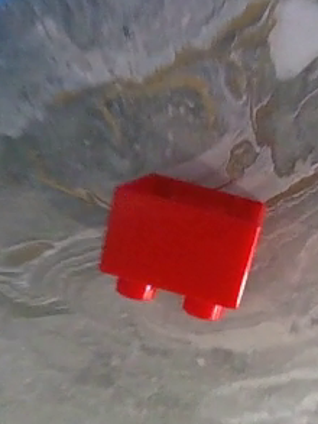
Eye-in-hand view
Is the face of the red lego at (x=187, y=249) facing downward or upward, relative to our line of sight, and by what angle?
14° downward

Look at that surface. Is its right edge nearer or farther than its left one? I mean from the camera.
nearer

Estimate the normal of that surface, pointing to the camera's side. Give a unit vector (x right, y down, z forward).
x=-0.25, y=0.17, z=-0.95

